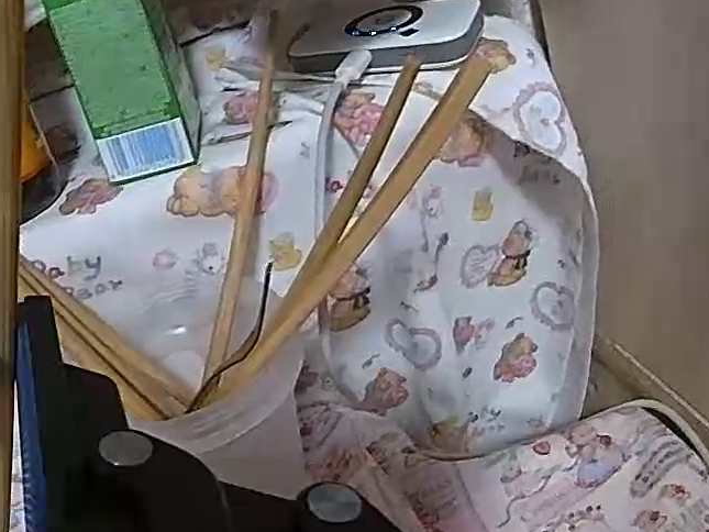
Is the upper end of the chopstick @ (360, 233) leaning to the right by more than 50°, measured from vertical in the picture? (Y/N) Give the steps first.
Ends: upper (483, 58); lower (218, 394)
Result: N
